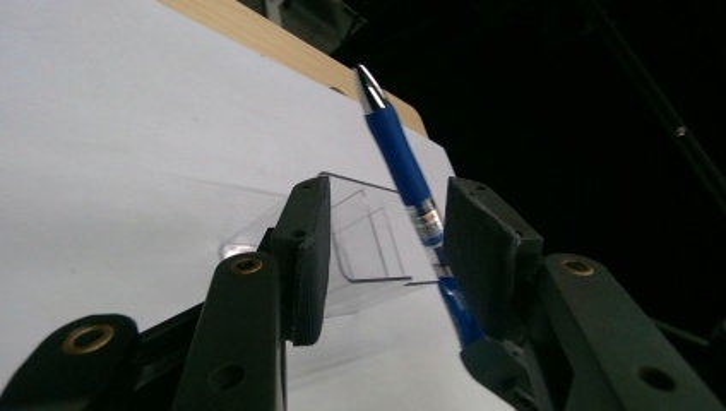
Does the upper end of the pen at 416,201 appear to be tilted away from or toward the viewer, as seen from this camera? toward the viewer
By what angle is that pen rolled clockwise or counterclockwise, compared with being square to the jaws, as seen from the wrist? 23 deg counterclockwise
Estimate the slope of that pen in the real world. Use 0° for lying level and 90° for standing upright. 13 deg
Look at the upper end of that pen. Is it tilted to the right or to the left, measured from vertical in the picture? to the left
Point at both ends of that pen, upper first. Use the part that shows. 361,64 and 473,343
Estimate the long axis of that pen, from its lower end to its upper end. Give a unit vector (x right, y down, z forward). x=-0.39, y=-0.88, z=-0.27
